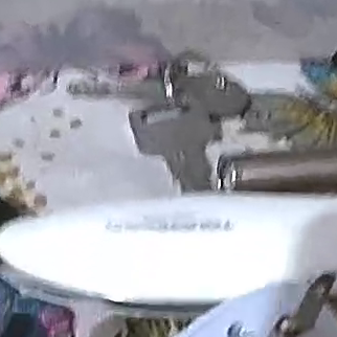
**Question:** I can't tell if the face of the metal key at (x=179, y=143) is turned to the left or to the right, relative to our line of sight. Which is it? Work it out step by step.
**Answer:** Normal (right, down, forward): [0.08, -0.72, -0.69]
Result: To the right

